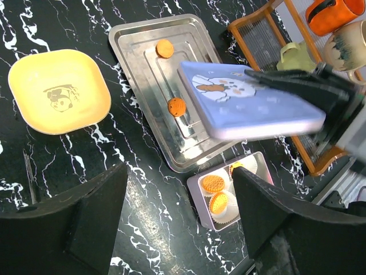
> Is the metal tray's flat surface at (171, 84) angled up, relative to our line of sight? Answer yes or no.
Yes.
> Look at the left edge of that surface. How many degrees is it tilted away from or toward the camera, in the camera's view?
Toward by 24°.
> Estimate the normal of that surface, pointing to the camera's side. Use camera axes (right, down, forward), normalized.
[0.42, -0.20, -0.88]
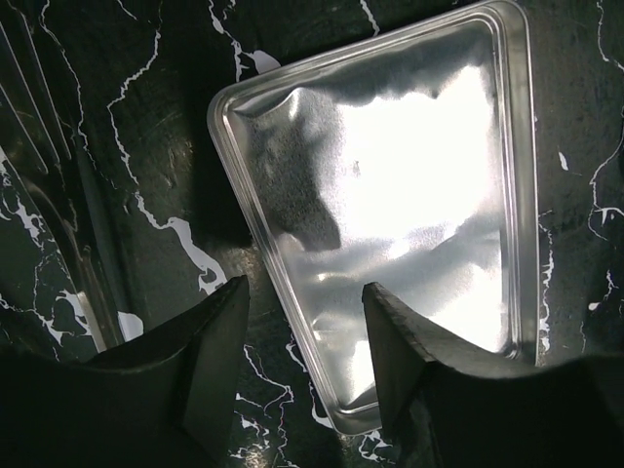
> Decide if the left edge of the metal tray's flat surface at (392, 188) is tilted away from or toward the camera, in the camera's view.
Toward.
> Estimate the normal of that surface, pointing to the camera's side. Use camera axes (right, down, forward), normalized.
[0.12, 0.42, -0.90]
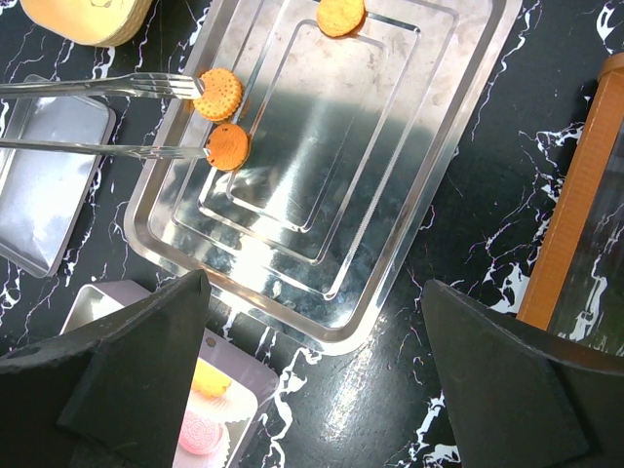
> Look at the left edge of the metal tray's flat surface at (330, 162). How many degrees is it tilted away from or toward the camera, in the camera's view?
Away by 12°.
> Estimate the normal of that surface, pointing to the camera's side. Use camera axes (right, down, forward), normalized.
[-0.24, -0.04, -0.97]
